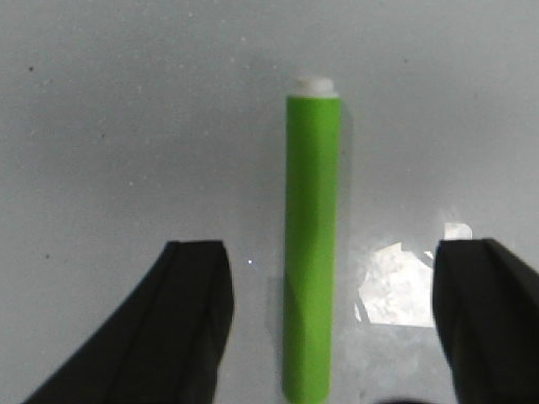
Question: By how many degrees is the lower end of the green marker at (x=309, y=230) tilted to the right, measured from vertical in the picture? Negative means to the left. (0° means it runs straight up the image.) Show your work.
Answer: Ends: lower (x=304, y=403); upper (x=313, y=77)
Result: -2

